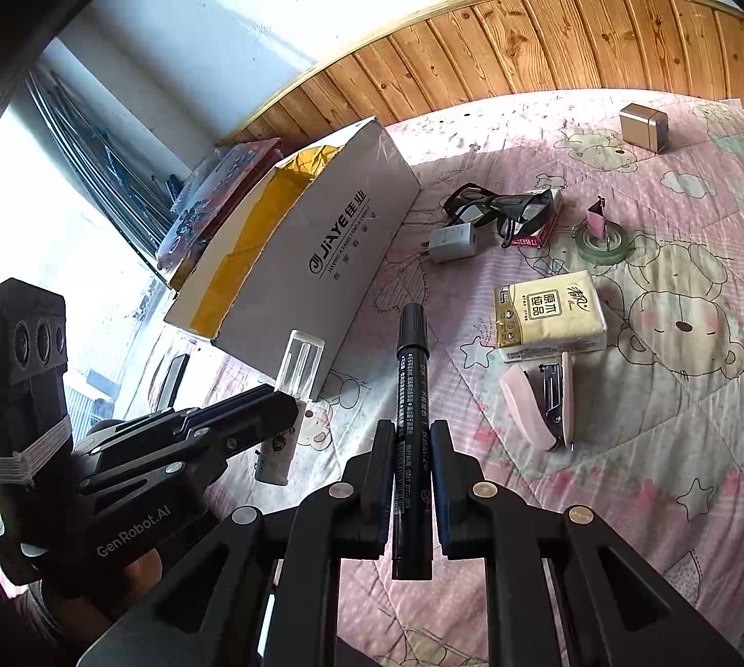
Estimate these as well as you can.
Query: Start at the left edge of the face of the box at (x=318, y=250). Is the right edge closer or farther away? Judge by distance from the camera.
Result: Farther away
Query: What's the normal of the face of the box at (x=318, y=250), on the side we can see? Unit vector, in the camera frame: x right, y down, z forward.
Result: [0.76, 0.09, -0.65]
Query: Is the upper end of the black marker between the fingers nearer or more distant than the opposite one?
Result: More distant
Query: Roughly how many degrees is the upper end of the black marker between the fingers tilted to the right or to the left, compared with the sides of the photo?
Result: 0 deg
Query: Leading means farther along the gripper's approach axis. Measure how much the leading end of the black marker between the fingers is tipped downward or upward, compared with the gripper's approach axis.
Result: Up by 33 deg
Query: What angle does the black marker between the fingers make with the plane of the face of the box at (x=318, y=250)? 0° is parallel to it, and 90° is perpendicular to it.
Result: 27 deg
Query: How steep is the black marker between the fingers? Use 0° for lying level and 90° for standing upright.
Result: 10 deg
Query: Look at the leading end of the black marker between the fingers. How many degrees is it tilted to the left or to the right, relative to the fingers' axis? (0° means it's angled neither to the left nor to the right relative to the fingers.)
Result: Right by 1 deg
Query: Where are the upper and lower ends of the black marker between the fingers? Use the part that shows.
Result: (x=414, y=302) and (x=412, y=580)
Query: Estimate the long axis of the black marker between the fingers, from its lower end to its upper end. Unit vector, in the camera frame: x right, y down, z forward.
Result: [0.09, -0.71, 0.70]
